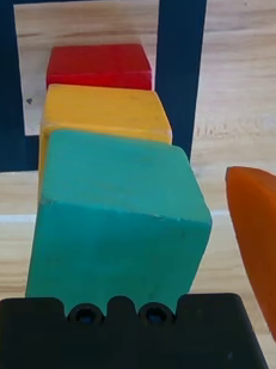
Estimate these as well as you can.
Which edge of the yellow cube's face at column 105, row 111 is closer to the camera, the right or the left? The left edge
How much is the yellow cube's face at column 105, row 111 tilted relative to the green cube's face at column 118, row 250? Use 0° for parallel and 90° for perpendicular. 84 degrees
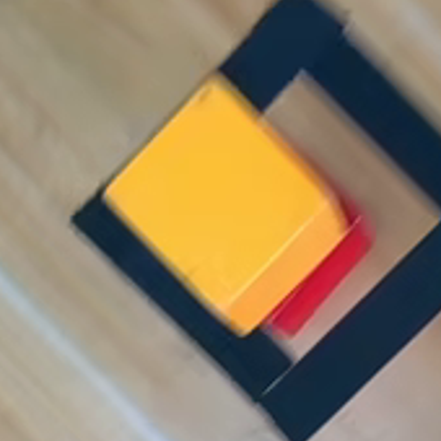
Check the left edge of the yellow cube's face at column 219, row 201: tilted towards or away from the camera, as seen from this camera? Away from the camera
